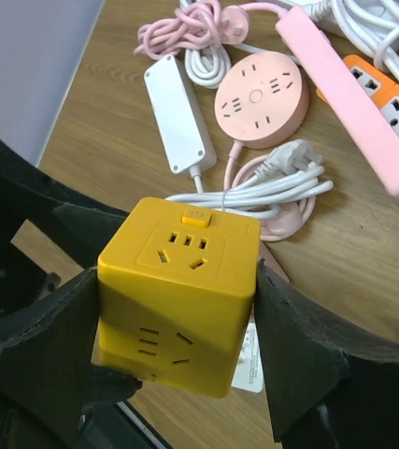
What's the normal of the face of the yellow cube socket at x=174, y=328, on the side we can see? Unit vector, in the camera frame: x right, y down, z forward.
[-0.16, 0.47, -0.87]

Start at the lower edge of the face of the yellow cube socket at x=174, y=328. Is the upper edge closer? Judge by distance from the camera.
Yes.

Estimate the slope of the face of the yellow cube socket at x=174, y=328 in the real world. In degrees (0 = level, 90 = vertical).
41°.

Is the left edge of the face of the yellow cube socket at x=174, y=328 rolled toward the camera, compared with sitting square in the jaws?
No.

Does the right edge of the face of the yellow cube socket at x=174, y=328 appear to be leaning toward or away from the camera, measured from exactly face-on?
Toward.

